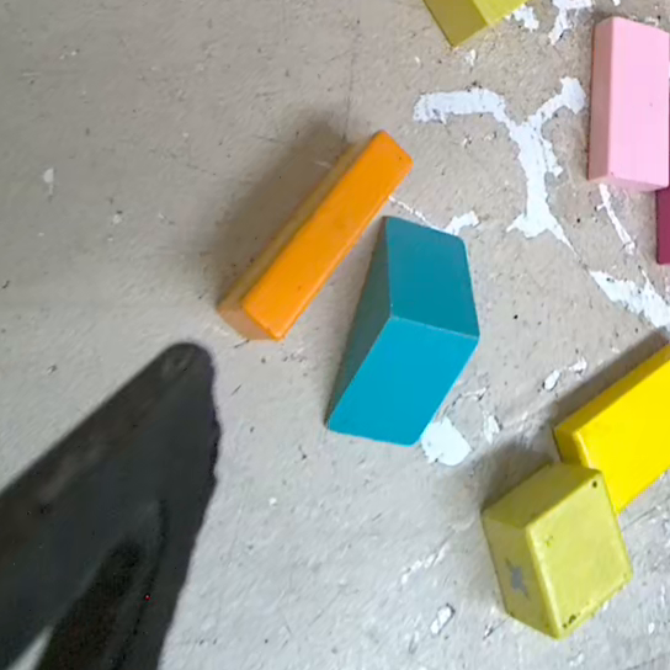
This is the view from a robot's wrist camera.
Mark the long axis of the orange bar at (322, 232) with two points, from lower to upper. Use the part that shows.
(239, 333) and (397, 141)

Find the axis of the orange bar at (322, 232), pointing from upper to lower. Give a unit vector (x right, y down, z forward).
x=-0.61, y=0.77, z=-0.18

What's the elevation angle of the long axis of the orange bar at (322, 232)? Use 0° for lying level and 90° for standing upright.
0°

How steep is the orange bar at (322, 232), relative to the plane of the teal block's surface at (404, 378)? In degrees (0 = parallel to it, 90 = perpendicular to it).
41°

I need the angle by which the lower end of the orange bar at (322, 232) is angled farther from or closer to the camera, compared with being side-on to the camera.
14° closer to the camera

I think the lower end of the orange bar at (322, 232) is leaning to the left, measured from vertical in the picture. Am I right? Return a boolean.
True

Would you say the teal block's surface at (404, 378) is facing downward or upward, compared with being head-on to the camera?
Downward

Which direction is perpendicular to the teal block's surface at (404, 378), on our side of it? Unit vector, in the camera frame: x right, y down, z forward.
x=0.01, y=0.68, z=-0.74

